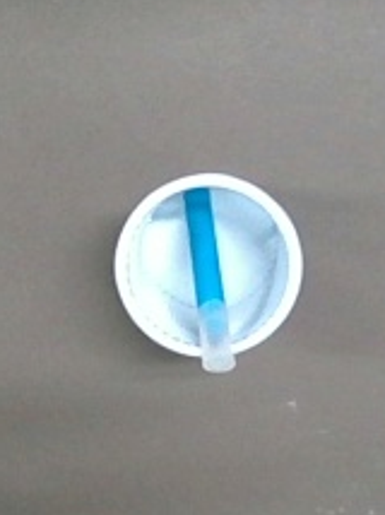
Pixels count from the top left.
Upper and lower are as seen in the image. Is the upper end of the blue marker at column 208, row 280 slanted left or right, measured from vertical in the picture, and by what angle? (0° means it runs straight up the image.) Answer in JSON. {"direction": "left", "degrees": 7}
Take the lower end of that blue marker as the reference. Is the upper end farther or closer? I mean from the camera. Farther.
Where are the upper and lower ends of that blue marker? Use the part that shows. column 197, row 188 and column 219, row 372
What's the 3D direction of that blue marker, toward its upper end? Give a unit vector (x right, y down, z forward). x=-0.10, y=-0.87, z=0.48
